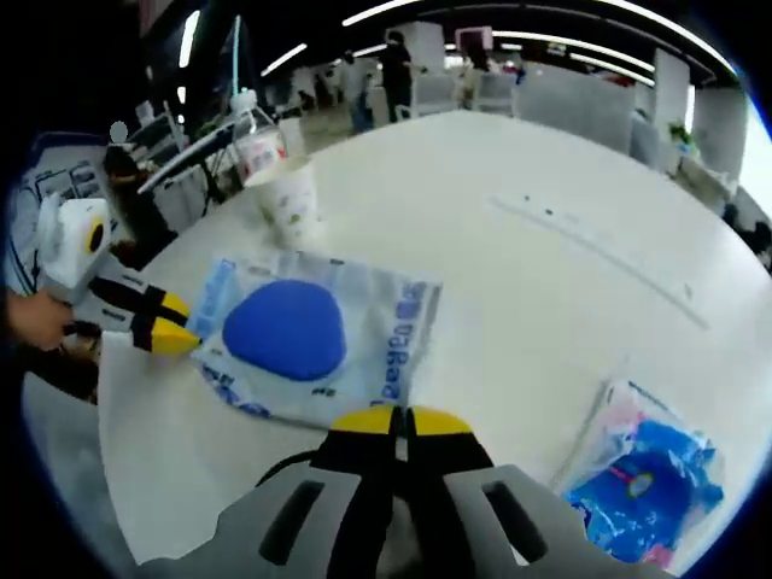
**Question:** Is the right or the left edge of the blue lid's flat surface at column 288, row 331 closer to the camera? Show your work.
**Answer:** Normal (right, down, forward): (-0.12, -0.64, -0.76)
Result: Right

